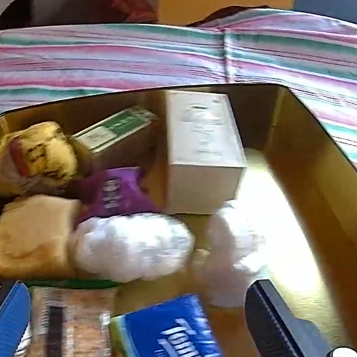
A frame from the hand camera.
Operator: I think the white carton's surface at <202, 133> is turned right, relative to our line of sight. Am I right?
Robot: Yep.
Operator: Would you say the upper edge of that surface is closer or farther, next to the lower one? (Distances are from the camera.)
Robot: Farther.
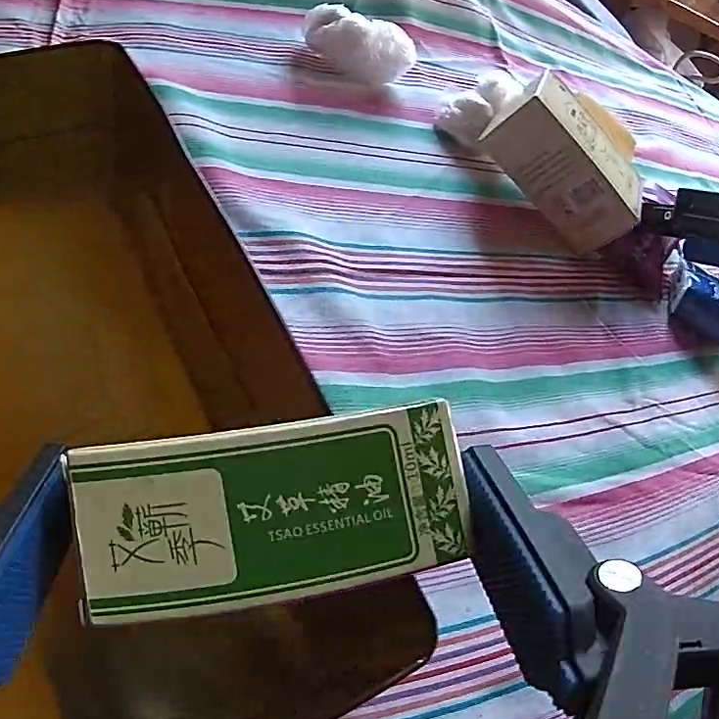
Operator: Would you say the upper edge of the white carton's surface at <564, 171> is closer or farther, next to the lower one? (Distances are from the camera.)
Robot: Closer.
